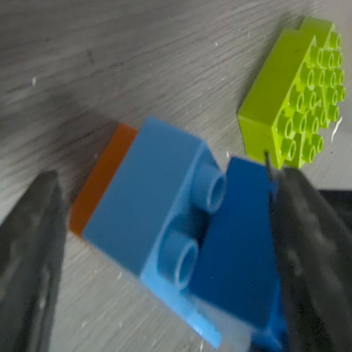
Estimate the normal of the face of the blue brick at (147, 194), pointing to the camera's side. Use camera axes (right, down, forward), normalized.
x=-0.30, y=-0.34, z=-0.89
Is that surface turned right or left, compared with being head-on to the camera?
left
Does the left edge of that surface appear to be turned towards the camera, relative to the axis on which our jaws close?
no
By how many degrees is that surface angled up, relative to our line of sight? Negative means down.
20
